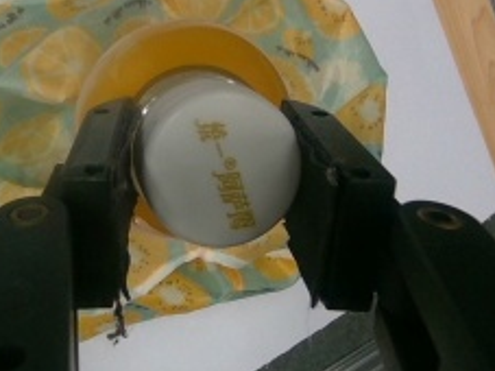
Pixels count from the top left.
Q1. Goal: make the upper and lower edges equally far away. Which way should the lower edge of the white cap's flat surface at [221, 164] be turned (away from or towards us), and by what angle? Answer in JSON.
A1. {"turn": "towards", "degrees": 9}

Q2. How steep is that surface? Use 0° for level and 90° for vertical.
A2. 9°.

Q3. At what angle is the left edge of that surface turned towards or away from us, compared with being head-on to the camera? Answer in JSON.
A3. {"direction": "towards", "degrees": 11}

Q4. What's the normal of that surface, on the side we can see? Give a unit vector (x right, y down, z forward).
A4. (0.24, 0.19, -0.95)

